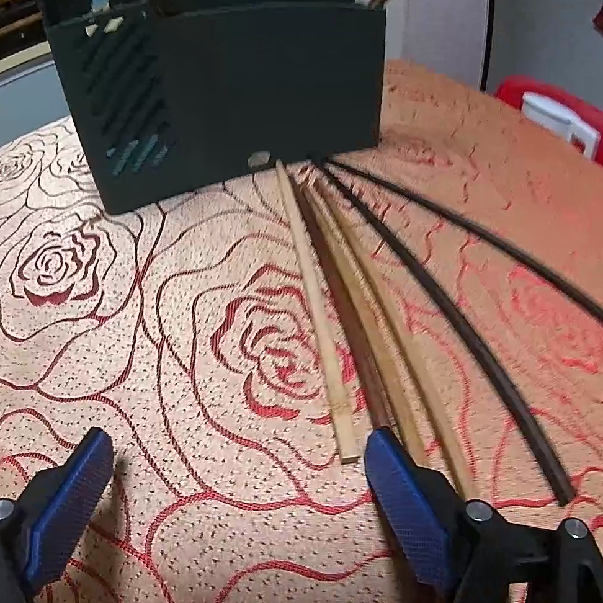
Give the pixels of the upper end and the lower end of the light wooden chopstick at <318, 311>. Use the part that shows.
<276, 161> and <350, 463>
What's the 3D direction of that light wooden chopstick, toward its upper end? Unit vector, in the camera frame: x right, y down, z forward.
x=-0.15, y=-0.72, z=0.68
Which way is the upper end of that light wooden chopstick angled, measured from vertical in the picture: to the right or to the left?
To the left.
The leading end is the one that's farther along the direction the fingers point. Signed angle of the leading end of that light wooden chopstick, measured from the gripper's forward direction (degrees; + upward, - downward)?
36
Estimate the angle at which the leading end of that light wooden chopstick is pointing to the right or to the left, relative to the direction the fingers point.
To the left by 3°.
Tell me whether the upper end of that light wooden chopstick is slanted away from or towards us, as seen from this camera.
Away from us.
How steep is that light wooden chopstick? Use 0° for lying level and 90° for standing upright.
1°.
